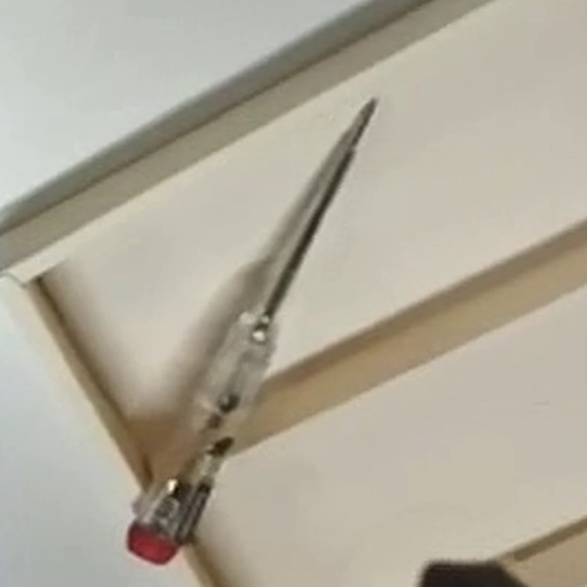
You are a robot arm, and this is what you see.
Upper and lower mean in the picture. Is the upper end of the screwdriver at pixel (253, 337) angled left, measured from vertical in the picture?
No.

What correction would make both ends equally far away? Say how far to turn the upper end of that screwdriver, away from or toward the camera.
Turn it 5° toward the camera.

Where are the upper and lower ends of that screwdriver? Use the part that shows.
(362, 96) and (150, 564)

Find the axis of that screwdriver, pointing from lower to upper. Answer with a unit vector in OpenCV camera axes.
x=0.38, y=-0.92, z=0.11

